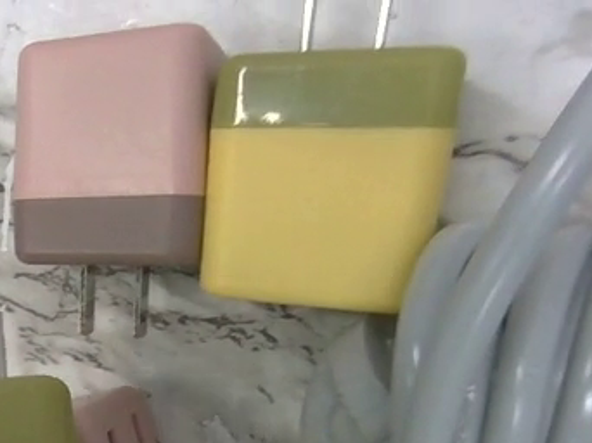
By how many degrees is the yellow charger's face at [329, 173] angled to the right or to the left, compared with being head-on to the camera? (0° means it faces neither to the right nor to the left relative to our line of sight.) 5 degrees left.
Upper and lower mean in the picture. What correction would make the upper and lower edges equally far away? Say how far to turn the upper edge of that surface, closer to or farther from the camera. Turn it 3 degrees closer to the camera.
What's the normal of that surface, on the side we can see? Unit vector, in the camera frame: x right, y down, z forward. (-0.13, 0.00, -0.99)
